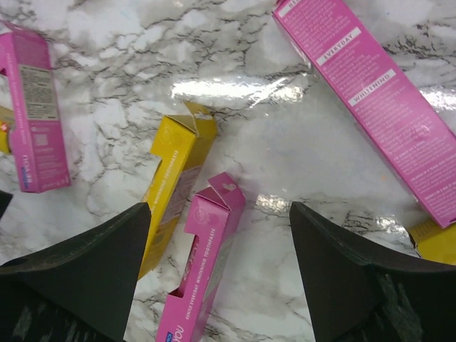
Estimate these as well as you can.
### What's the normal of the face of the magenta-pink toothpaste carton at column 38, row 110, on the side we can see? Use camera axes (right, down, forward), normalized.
(0.90, -0.02, -0.43)

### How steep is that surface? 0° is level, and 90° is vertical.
89°

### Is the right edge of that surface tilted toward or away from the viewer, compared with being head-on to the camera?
Away

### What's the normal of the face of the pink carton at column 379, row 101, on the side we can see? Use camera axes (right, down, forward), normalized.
(-0.37, 0.13, -0.92)

